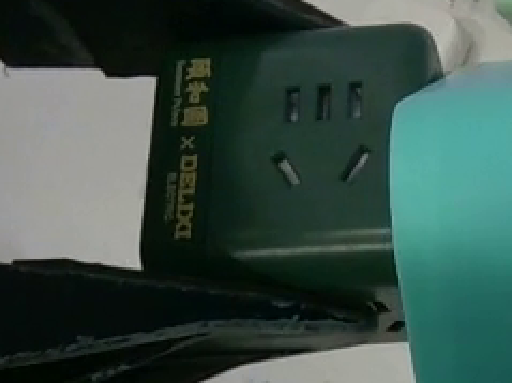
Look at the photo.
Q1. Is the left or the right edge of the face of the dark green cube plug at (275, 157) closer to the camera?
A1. right

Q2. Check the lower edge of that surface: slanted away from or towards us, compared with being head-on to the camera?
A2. towards

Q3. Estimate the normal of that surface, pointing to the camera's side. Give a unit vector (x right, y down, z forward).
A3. (-0.38, -0.41, -0.83)

